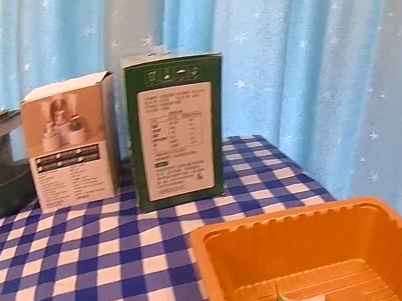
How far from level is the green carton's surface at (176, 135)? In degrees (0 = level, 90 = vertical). 88°
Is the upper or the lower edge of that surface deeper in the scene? the lower edge
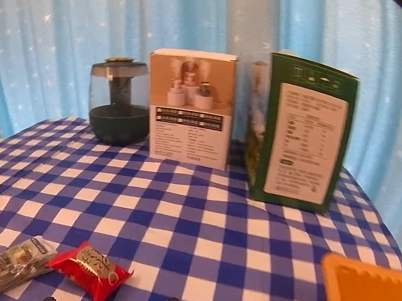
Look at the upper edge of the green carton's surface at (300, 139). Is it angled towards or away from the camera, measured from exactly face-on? towards the camera
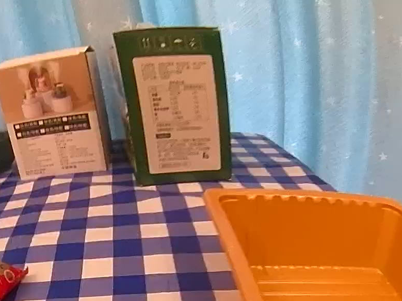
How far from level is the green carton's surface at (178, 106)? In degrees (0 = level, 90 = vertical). 88°
